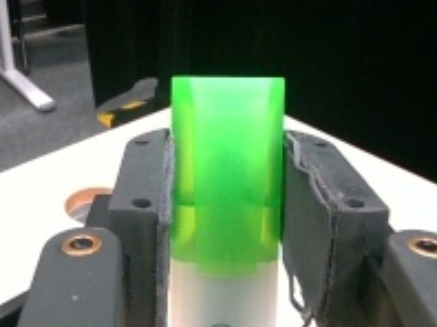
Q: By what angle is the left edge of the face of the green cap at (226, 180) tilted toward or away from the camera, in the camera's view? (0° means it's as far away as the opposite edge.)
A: 3° toward the camera
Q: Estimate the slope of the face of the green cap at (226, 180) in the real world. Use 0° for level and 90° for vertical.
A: 64°
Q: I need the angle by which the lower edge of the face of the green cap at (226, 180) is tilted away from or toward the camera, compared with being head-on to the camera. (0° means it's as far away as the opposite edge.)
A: 10° away from the camera
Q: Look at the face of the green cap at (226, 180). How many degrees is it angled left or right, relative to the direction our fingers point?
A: 2° left
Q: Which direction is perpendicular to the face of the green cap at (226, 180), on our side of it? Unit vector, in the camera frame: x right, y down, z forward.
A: [0.03, 0.13, -0.99]
